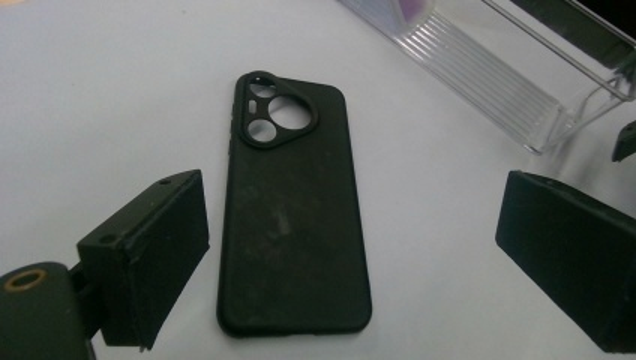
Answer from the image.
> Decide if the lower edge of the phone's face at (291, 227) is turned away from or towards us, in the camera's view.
towards us
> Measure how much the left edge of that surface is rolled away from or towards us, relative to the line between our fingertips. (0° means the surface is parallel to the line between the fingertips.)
15° towards us
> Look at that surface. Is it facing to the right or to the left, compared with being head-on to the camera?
to the right
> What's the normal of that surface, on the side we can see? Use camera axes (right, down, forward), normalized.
x=0.27, y=-0.47, z=-0.84
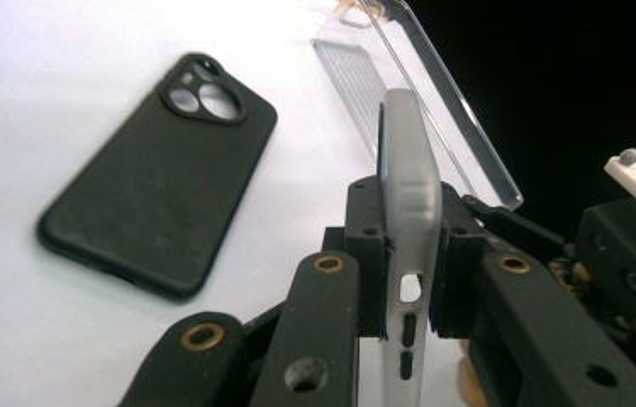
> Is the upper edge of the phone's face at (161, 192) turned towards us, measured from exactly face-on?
no
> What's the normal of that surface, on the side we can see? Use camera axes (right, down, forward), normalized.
x=0.57, y=-0.43, z=-0.70
